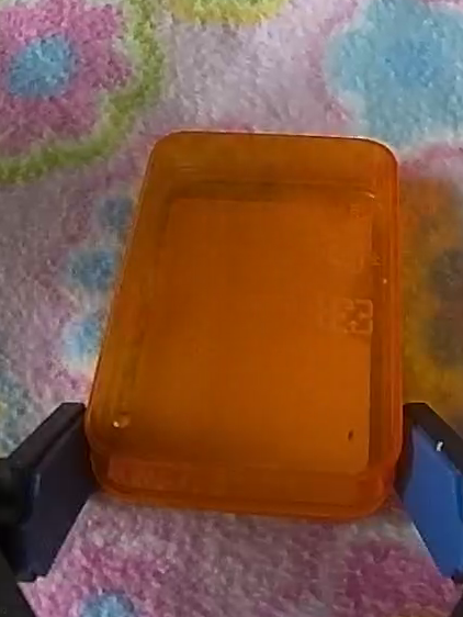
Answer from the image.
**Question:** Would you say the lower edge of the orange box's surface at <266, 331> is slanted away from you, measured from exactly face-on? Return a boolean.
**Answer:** False

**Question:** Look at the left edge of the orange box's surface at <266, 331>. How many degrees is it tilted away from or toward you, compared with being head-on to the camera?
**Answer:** Away from me by 1 degree

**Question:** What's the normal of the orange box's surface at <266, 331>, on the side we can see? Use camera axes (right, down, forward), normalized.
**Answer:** [-0.05, -0.52, -0.85]

